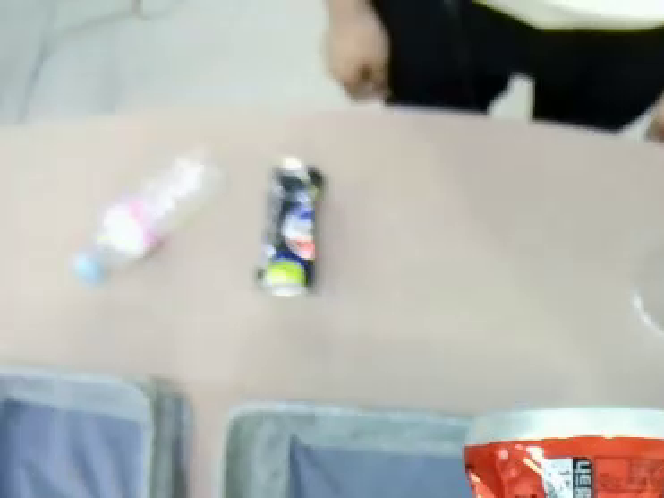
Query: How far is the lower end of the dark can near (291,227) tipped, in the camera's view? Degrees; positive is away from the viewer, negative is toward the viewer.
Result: -17
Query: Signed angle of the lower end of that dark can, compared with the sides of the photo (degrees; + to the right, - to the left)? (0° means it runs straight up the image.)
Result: -7
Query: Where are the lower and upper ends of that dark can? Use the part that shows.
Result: (285,296) and (300,158)
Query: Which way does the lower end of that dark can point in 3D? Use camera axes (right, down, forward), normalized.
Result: x=-0.07, y=0.96, z=-0.27
